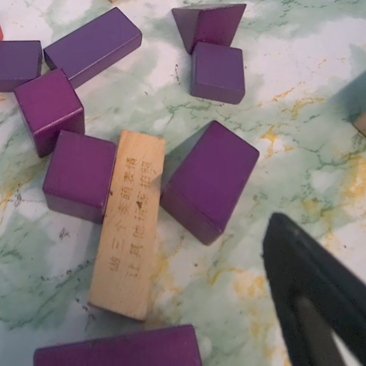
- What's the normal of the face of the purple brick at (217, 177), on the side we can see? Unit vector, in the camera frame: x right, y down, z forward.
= x=0.35, y=-0.50, z=-0.79
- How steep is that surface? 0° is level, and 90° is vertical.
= 15°
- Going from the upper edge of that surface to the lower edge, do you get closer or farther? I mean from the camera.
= closer
